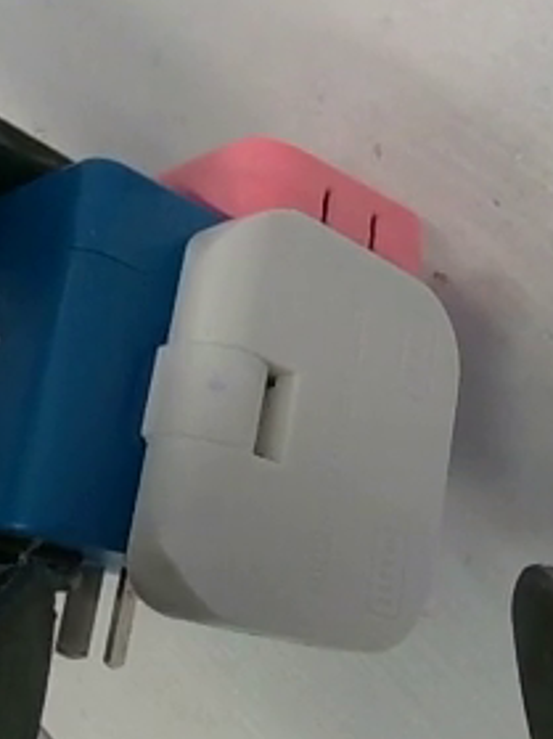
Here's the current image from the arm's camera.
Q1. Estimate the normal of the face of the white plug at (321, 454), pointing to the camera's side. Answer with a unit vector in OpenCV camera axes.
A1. (0.63, -0.09, -0.77)

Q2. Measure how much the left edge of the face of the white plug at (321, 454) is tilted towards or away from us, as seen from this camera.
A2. Towards by 41 degrees.

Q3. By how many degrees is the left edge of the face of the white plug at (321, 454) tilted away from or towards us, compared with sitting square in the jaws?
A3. Towards by 40 degrees.

